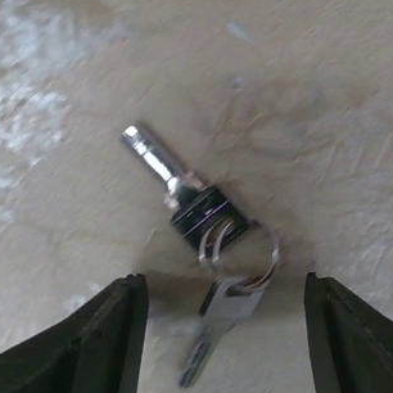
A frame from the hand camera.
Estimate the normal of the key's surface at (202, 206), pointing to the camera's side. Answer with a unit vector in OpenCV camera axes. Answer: (-0.07, 0.23, -0.97)
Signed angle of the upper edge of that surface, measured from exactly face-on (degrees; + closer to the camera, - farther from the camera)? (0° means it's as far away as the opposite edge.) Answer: 14
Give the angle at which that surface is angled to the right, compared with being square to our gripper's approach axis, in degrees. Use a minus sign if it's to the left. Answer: -1
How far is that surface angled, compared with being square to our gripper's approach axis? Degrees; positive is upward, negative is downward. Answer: 35
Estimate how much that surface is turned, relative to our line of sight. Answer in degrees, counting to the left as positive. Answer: 4
